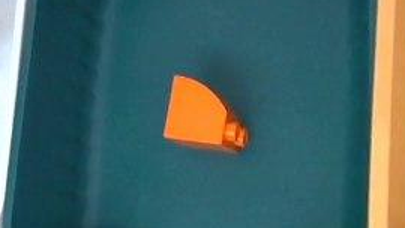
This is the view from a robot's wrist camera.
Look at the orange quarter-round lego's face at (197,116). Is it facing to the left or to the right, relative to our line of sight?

to the left

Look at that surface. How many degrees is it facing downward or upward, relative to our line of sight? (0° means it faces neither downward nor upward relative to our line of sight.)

11 degrees upward

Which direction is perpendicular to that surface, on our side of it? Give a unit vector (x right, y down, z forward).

(-0.28, -0.18, -0.94)

